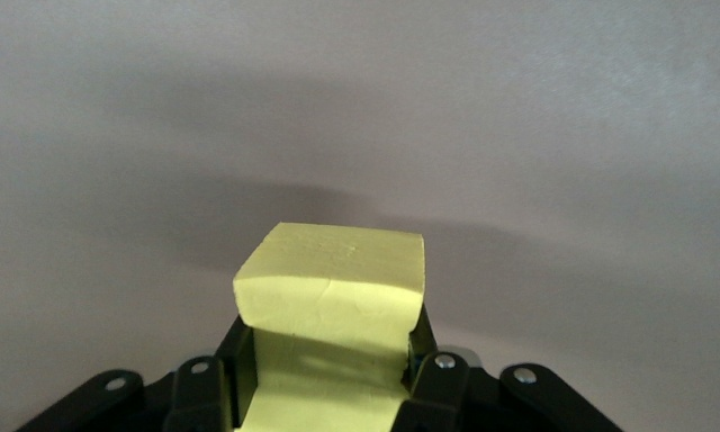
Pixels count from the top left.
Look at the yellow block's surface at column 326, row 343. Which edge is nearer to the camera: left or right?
right
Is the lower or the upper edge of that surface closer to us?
upper
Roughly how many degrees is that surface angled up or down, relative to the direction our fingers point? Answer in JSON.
{"direction": "down", "degrees": 4}
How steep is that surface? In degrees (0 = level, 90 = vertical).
1°
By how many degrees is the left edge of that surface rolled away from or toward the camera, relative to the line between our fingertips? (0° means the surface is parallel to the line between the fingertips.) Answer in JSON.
{"direction": "away", "degrees": 6}
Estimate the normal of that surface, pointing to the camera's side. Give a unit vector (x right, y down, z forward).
x=-0.10, y=0.30, z=-0.95
